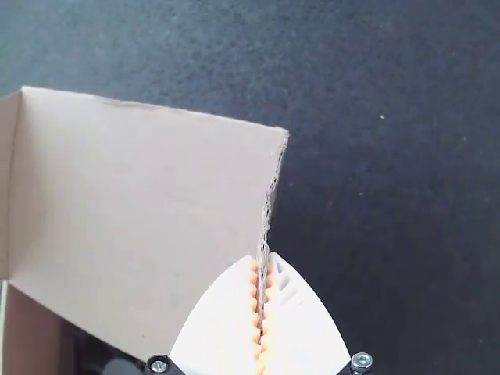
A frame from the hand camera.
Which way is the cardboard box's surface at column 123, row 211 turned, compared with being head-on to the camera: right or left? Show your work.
Normal (right, down, forward): x=-0.35, y=0.05, z=-0.93
Result: Left
